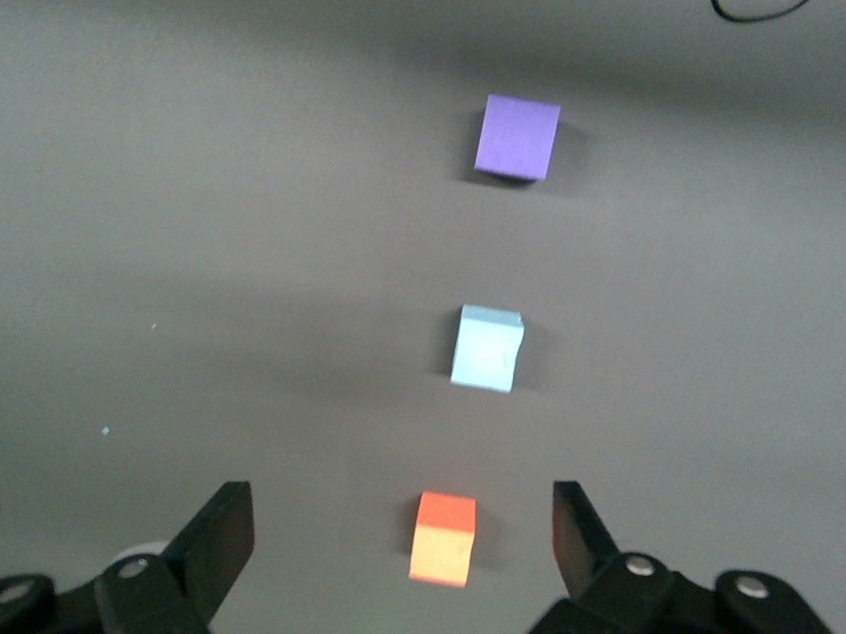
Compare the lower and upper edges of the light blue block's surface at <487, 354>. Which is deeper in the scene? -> Lower.
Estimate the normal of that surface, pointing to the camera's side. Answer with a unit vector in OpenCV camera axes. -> [-0.06, 0.20, -0.98]
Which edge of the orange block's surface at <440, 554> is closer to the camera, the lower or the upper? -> Upper.
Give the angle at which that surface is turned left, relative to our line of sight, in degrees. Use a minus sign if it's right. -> 3
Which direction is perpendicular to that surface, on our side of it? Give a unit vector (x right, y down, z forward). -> [-0.07, 0.21, -0.97]
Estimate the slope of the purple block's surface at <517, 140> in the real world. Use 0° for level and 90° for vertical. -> 1 deg.
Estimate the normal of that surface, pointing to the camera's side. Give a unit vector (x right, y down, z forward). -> [-0.11, 0.21, -0.97]
